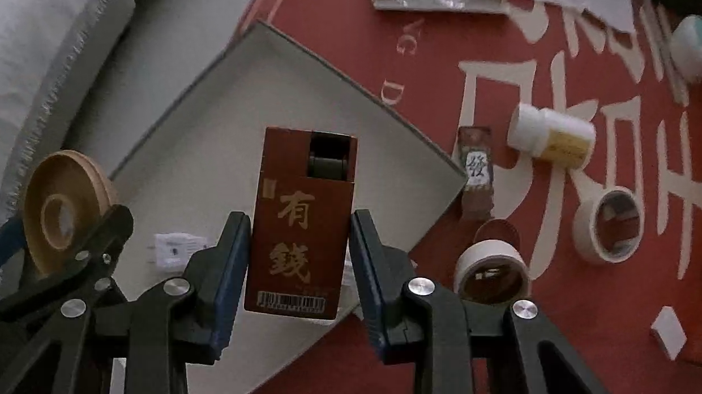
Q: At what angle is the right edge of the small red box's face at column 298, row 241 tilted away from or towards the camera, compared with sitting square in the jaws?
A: 3° towards
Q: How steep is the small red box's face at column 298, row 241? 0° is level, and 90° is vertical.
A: 19°
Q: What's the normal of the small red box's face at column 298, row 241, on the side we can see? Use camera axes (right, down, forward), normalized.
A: [0.10, 0.07, -0.99]
